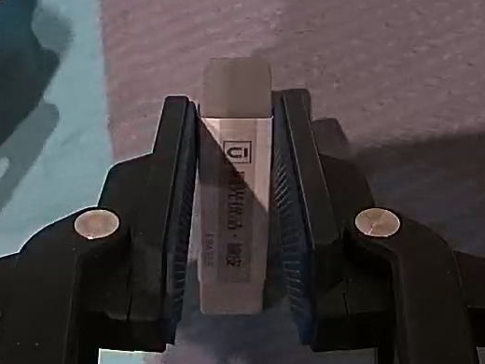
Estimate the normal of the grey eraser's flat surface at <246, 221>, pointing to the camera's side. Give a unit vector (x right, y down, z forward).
x=0.07, y=0.44, z=-0.89
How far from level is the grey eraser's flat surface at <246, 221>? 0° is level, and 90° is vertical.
39°
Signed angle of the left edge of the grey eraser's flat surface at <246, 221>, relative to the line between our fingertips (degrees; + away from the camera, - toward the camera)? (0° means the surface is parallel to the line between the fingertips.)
-3
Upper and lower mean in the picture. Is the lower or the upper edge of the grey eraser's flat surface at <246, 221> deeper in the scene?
lower
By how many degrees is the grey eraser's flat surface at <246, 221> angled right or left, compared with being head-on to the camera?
5° right
